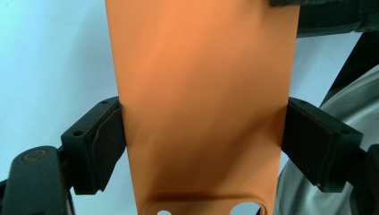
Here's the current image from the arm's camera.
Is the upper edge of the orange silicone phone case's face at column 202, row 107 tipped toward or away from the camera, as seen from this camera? Toward
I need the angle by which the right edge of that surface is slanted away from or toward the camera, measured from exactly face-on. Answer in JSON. {"direction": "away", "degrees": 5}
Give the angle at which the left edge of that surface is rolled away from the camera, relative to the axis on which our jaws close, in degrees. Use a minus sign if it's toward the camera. -1
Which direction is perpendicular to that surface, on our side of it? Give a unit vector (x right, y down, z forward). x=0.01, y=0.29, z=-0.96
